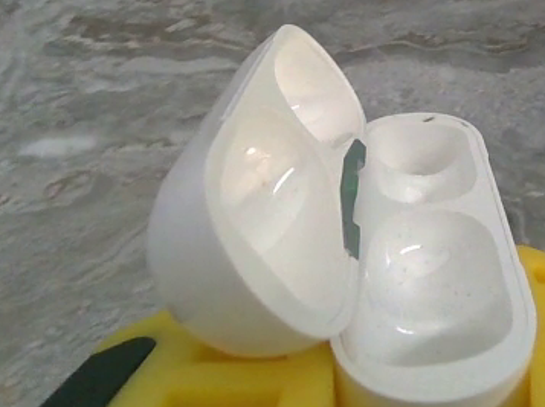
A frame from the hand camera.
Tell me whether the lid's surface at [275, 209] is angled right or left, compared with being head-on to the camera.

right

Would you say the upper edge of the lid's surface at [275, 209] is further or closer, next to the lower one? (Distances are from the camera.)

further

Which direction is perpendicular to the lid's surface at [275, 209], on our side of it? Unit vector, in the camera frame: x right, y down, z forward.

[0.63, -0.48, -0.61]

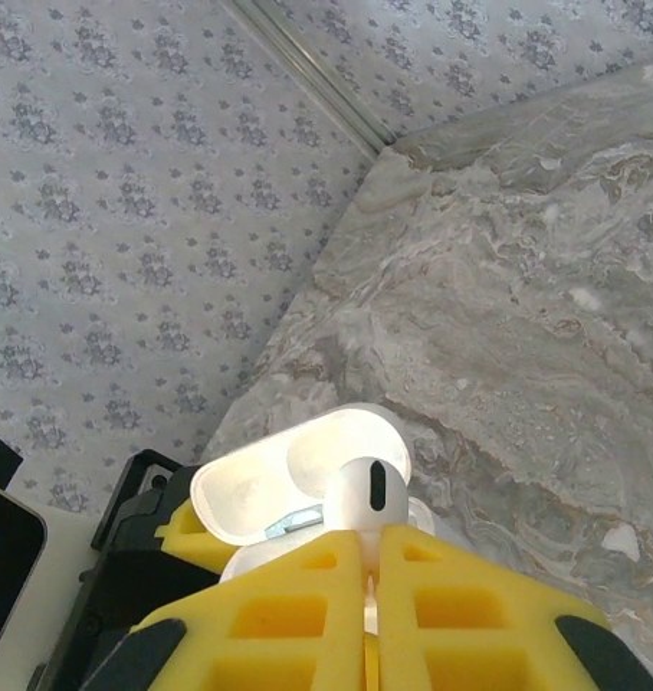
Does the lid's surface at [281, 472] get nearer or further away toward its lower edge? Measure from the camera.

further away

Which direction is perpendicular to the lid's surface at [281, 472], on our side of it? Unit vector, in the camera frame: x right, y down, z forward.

[-0.33, 0.26, -0.91]

